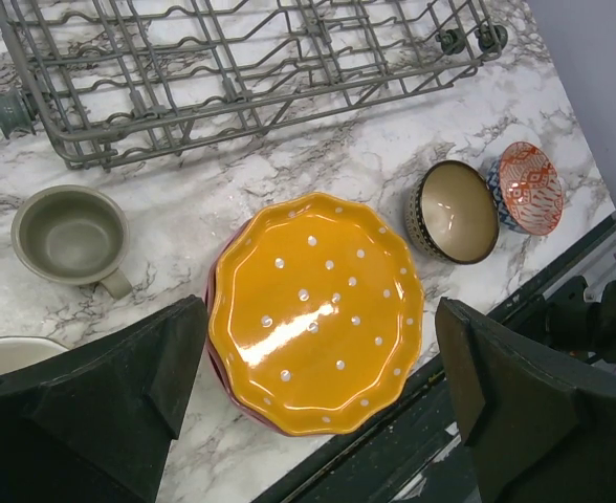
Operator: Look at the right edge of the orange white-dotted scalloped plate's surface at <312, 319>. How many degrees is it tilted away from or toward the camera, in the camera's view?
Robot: Away by 26°.
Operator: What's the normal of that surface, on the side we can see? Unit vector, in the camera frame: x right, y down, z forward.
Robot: [0.43, -0.14, -0.89]
